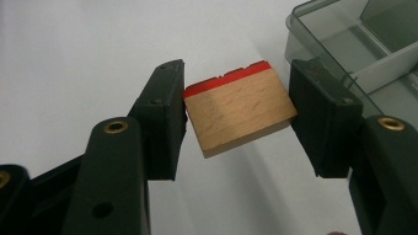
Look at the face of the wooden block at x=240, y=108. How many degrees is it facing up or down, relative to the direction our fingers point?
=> up by 39°
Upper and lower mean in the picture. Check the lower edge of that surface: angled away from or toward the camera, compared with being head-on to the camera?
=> toward
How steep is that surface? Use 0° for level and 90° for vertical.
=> 10°
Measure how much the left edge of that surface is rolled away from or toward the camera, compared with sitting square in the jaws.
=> 0°
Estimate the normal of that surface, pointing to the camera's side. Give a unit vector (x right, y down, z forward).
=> (-0.02, -0.25, -0.97)
